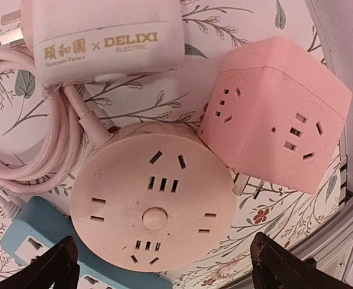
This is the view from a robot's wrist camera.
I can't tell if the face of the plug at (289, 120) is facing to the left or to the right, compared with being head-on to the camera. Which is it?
to the right

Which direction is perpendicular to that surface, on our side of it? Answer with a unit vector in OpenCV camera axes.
[0.16, 0.28, -0.95]

